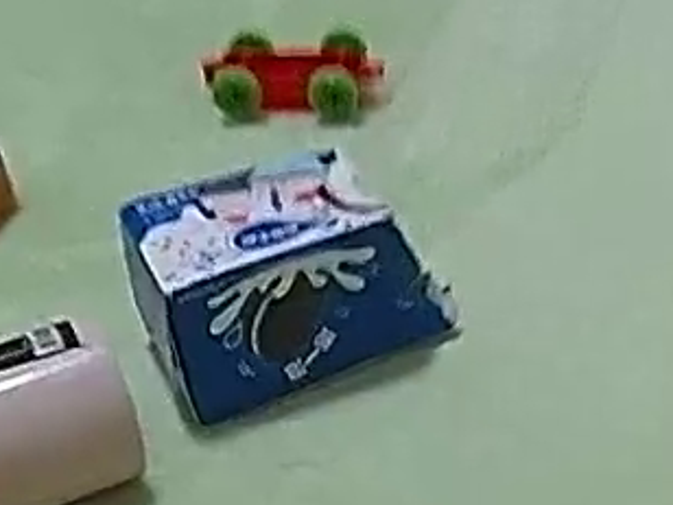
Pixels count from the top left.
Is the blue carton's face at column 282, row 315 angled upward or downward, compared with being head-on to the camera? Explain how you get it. Normal (right, down, forward): (0.40, 0.36, -0.84)
Result: Down
